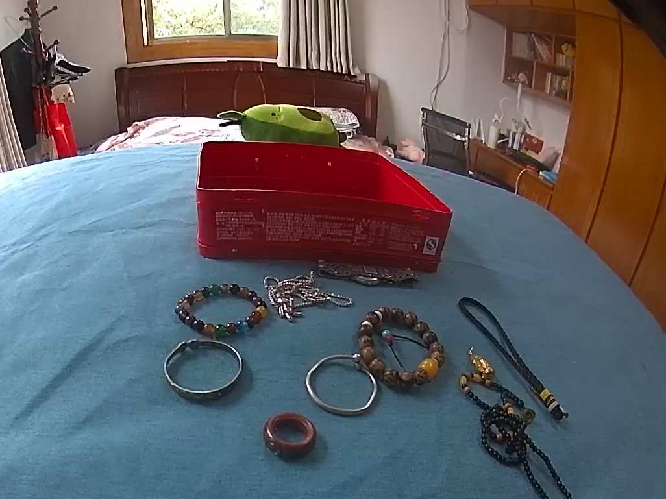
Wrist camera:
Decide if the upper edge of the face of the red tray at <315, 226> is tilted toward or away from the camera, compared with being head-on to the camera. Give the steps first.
Normal (right, down, forward): [0.23, 0.43, -0.87]
Result: Toward the camera
